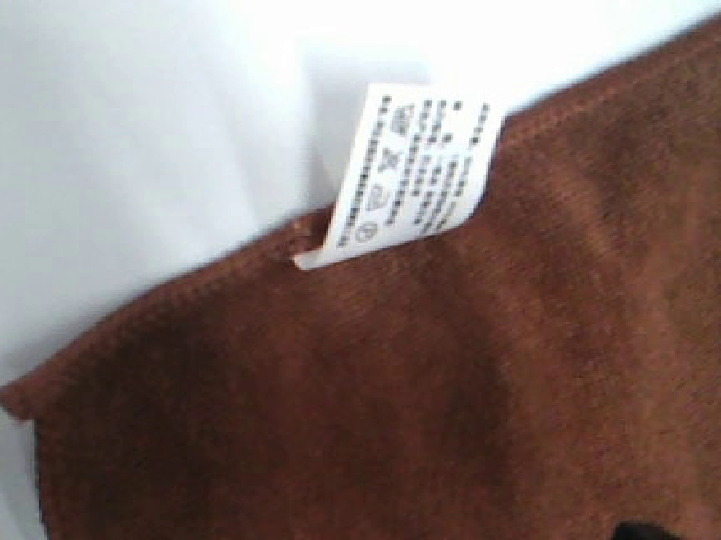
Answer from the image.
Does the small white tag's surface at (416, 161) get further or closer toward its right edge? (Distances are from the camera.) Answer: Further.
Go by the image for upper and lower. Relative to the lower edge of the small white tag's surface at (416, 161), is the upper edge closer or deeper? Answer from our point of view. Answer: Closer.
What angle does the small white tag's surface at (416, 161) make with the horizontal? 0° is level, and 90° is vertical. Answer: 30 degrees.
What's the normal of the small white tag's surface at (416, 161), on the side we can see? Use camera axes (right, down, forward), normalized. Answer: x=0.54, y=0.45, z=-0.71
